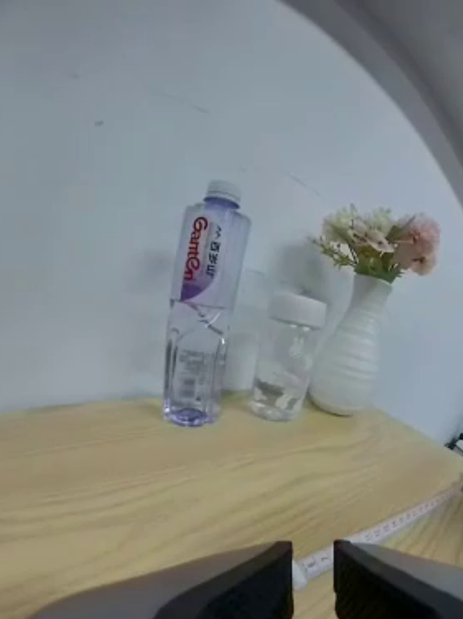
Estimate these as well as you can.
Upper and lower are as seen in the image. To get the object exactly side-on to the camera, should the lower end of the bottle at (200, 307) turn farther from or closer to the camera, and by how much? Turn it 7° closer to the camera
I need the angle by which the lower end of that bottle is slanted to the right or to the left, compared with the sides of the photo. 9° to the left
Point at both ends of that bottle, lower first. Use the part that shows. (188, 425) and (228, 182)
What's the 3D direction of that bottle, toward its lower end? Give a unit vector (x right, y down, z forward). x=-0.19, y=0.98, z=0.08
